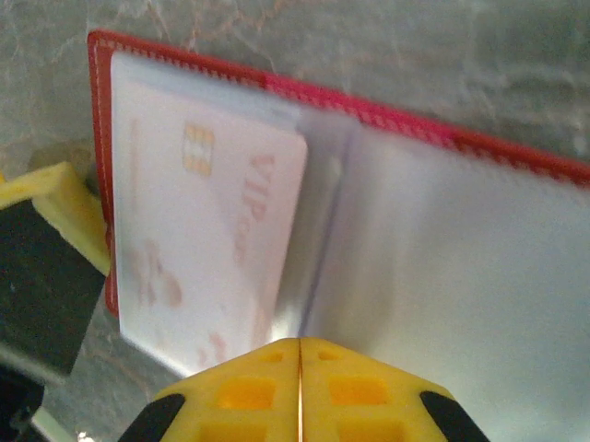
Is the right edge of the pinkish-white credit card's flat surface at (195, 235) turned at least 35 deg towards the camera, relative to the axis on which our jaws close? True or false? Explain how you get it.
Normal (right, down, forward): (-0.45, 0.32, -0.83)
Line between the fingertips: (1.00, 0.00, -0.01)
Result: False
